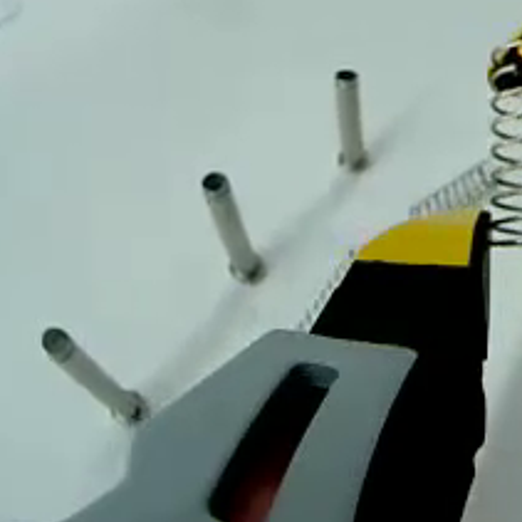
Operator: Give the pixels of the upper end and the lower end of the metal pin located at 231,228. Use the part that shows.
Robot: 211,173 and 253,281
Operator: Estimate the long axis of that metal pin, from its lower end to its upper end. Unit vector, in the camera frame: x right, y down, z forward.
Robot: [-0.19, -0.57, -0.80]
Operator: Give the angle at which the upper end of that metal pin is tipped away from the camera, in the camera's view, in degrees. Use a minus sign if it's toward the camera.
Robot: -49
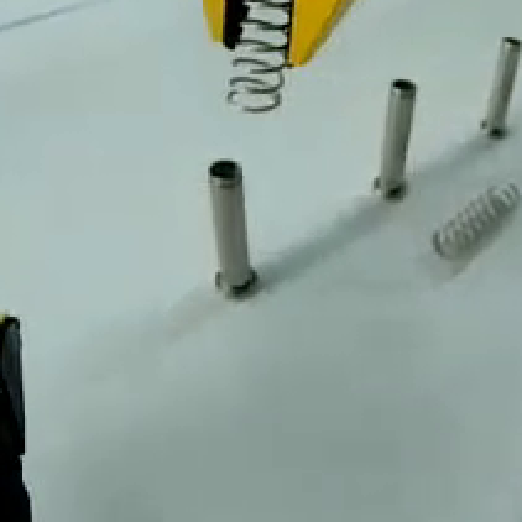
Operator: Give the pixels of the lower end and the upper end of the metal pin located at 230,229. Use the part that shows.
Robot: 237,296 and 224,161
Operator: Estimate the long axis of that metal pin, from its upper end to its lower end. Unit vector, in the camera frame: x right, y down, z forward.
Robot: [0.03, 0.66, 0.75]
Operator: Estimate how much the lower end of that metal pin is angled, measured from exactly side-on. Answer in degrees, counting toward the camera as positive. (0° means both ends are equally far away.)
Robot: -46
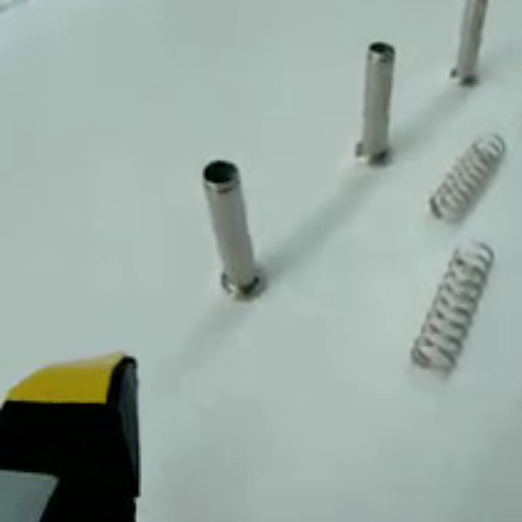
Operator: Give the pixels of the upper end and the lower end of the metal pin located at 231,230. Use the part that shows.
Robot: 218,161 and 246,298
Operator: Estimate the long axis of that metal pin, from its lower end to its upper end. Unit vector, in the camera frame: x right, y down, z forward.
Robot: [-0.09, -0.61, -0.79]
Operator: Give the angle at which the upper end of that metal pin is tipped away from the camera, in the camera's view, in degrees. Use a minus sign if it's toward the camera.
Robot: -49
